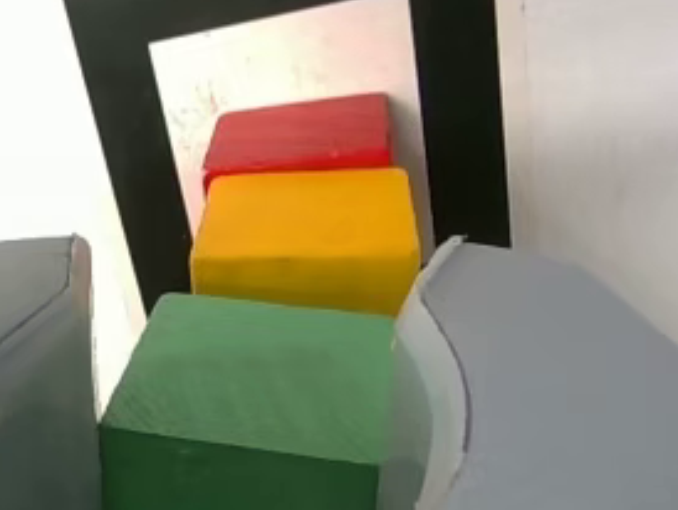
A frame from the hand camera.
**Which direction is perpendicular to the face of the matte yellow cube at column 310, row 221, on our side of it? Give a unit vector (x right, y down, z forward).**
x=-0.01, y=-0.87, z=-0.50

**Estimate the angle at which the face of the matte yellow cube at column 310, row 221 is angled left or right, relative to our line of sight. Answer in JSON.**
{"direction": "left", "degrees": 4}

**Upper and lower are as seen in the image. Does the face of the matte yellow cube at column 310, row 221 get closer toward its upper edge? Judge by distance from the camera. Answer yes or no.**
No

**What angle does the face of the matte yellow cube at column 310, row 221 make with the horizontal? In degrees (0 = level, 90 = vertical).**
85 deg

